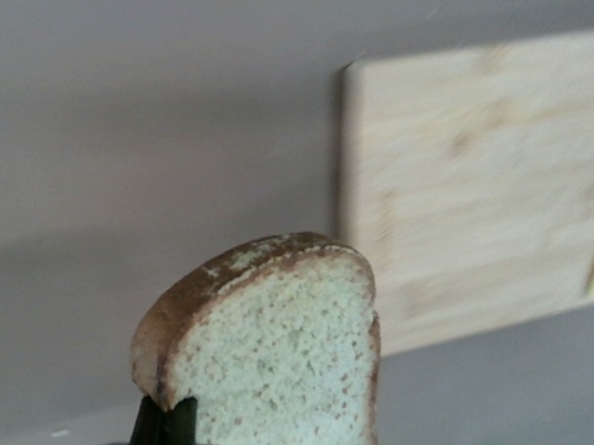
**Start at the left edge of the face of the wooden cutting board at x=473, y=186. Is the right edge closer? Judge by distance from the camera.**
no

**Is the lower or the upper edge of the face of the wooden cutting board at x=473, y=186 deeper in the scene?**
lower

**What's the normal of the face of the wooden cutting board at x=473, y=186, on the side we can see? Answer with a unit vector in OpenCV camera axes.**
x=0.39, y=0.36, z=-0.85

